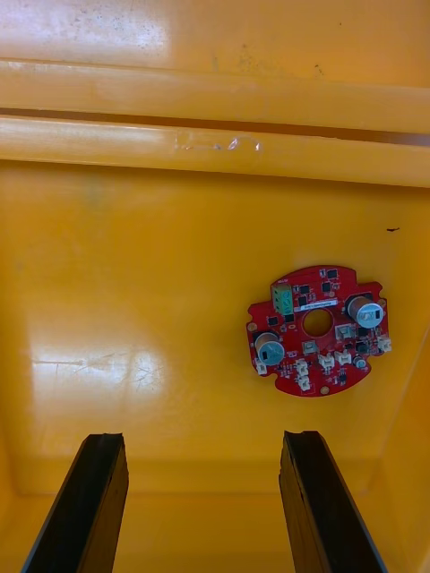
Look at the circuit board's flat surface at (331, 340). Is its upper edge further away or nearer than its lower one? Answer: nearer
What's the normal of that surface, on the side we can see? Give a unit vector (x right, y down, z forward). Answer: (0.05, 0.23, -0.97)
